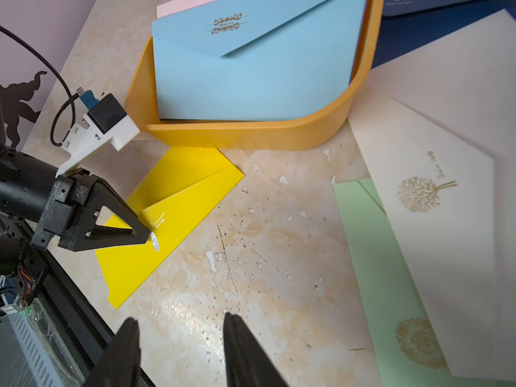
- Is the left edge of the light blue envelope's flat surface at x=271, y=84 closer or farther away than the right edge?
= Farther away
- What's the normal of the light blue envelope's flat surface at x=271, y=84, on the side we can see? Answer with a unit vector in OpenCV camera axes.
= x=-0.34, y=0.39, z=-0.85
